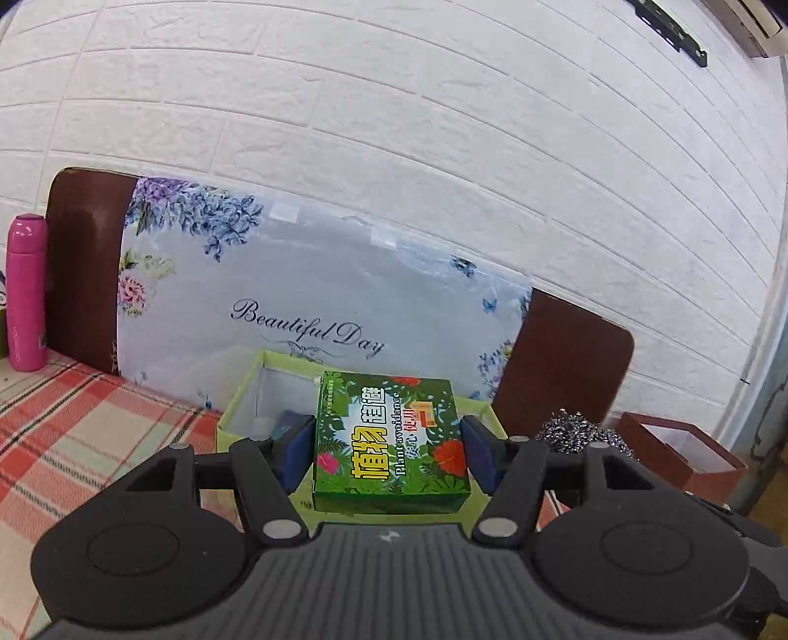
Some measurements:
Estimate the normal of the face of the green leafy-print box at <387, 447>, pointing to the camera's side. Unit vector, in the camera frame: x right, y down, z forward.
(0.13, -0.74, -0.66)
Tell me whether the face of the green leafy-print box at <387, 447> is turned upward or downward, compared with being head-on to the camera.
Upward.
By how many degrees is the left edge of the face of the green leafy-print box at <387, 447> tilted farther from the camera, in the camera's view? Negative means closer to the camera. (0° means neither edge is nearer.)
-7
